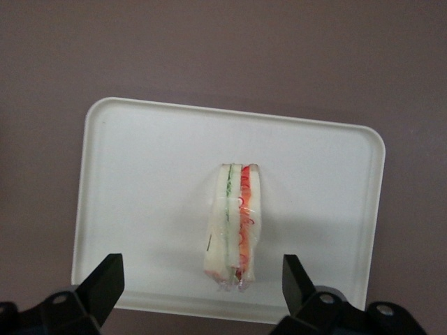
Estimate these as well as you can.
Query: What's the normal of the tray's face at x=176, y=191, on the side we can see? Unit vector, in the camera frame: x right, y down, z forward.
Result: x=-0.01, y=0.02, z=-1.00
